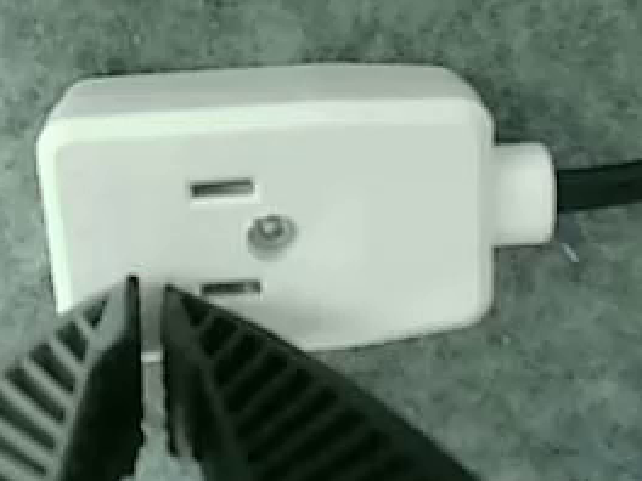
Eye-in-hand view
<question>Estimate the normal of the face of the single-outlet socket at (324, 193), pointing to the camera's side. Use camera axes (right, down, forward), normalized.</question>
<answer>[0.10, 0.34, -0.94]</answer>
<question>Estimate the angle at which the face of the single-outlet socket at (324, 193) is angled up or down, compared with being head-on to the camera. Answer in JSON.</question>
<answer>{"direction": "down", "degrees": 17}</answer>
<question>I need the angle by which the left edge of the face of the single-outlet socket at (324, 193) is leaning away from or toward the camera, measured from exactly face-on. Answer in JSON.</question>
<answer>{"direction": "toward", "degrees": 6}</answer>
